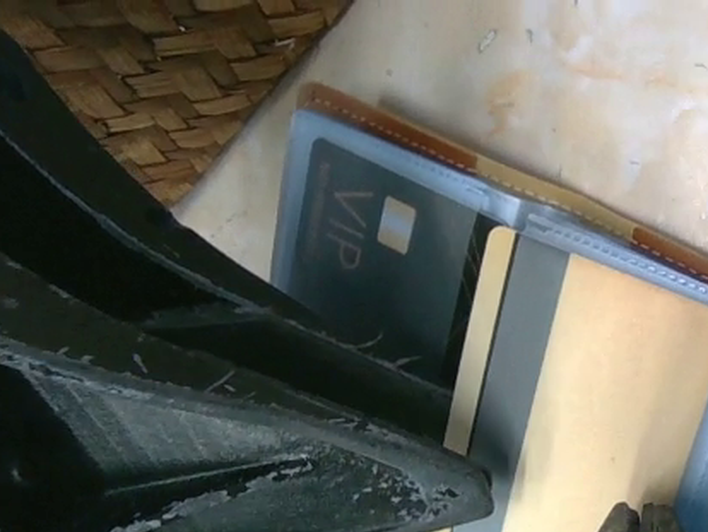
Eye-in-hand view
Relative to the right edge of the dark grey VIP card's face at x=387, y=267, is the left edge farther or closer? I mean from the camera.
farther

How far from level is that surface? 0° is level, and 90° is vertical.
8°

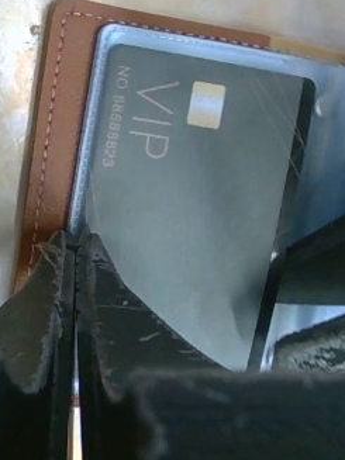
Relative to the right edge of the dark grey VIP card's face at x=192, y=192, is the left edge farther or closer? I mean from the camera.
closer

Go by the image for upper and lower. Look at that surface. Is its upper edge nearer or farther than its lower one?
nearer

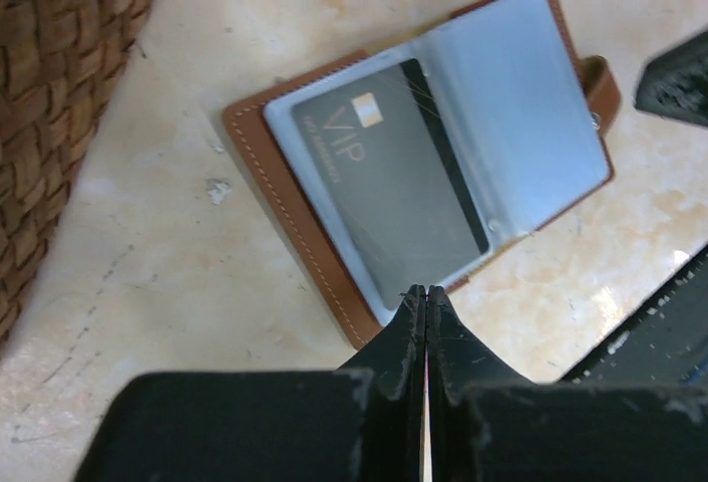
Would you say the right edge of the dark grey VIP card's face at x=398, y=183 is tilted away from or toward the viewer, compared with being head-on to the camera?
away

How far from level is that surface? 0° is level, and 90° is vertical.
1°

